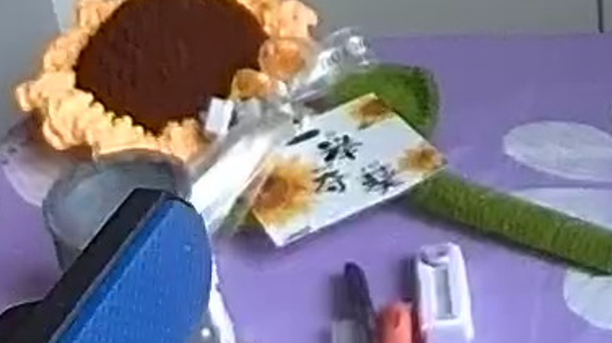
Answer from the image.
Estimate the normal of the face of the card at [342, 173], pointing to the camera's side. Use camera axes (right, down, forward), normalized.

[-0.16, -0.77, -0.62]

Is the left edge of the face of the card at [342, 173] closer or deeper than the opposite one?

deeper

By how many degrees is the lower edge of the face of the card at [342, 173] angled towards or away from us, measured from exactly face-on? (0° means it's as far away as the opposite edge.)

50° towards

